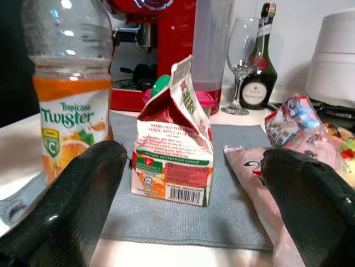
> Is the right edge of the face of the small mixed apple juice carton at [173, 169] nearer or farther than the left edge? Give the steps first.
Normal (right, down, forward): [-0.16, 0.32, -0.94]
Result: Nearer
